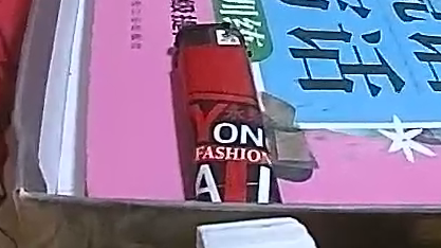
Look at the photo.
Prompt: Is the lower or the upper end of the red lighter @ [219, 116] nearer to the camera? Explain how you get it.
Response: Ends: upper [205, 21]; lower [234, 210]
Axis, lower to upper (right, down, forward): (-0.11, -0.72, 0.68)
Result: the lower end

